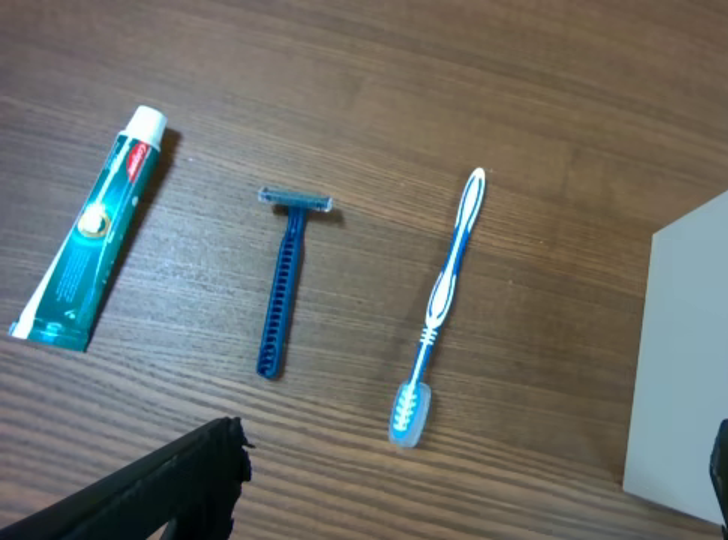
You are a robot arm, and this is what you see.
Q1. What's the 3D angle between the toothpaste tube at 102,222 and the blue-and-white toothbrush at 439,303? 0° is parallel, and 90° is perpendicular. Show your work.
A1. Ends: upper 155,111; lower 44,344
Axis, lower to upper (right, down, forward): [0.32, -0.94, 0.14]
Other ends: upper 480,168; lower 397,445
Other axis, lower to upper: [0.33, -0.88, 0.35]
Result: 12°

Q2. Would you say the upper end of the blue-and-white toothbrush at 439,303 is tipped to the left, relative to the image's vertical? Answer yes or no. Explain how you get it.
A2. Ends: upper 480,168; lower 397,445
Result: No

